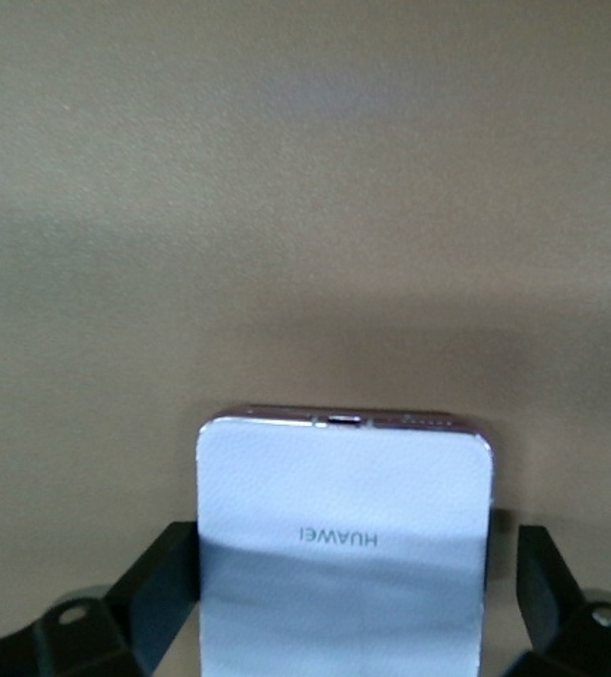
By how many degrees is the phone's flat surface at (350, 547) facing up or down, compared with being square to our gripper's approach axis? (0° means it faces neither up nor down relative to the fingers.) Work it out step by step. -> Normal (right, down, forward): [-0.20, 0.13, -0.97]
Fingers: [0.16, -0.11, 0.98]
Result: 1 degree down
